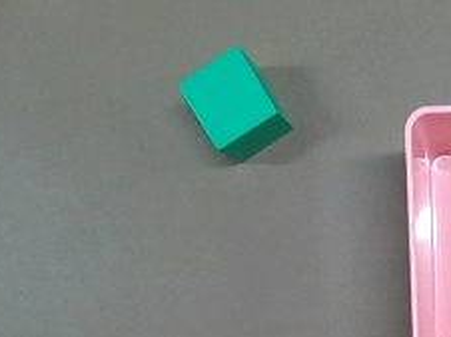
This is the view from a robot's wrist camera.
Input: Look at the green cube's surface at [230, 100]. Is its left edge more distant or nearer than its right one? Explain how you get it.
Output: Normal (right, down, forward): (-0.29, -0.11, -0.95)
Result: more distant
